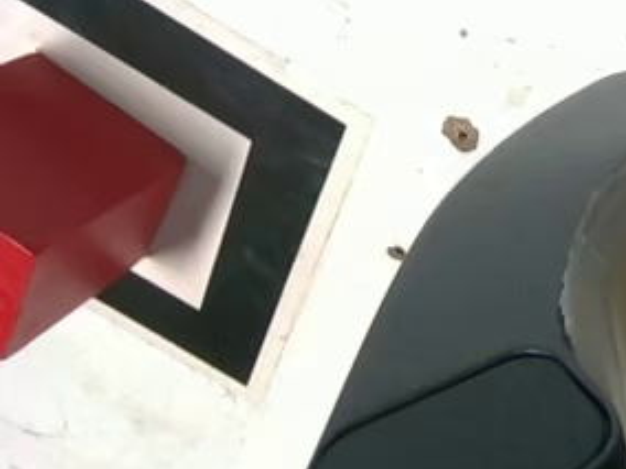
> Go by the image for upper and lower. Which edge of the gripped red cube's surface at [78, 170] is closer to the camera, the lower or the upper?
Lower.
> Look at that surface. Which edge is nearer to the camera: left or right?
Left.
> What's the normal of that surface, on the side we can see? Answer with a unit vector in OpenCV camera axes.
(0.34, -0.58, -0.74)
